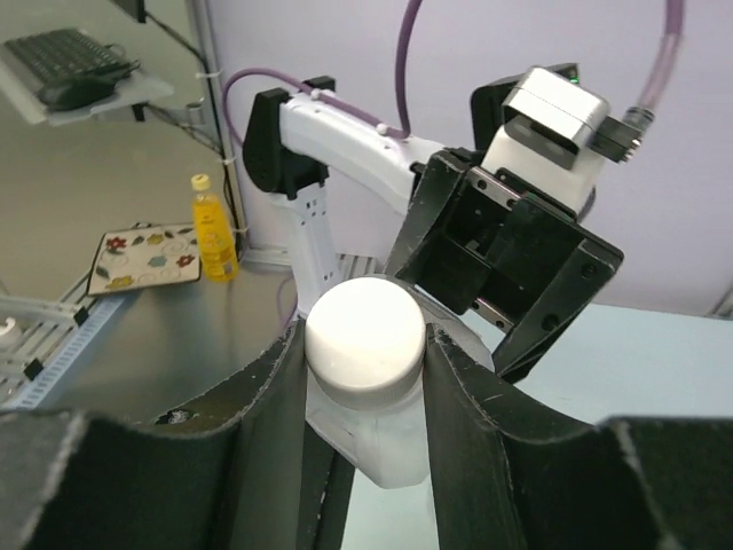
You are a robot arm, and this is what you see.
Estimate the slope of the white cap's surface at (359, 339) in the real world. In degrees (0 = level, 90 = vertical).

15°

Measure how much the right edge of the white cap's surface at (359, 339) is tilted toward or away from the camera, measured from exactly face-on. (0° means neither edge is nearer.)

Toward the camera by 7°

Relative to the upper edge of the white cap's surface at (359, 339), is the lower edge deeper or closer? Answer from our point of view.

Closer

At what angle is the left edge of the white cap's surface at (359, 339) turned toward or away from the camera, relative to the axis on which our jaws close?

Away from the camera by 4°

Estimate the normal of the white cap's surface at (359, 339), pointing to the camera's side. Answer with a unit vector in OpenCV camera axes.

[-0.09, -0.60, -0.79]

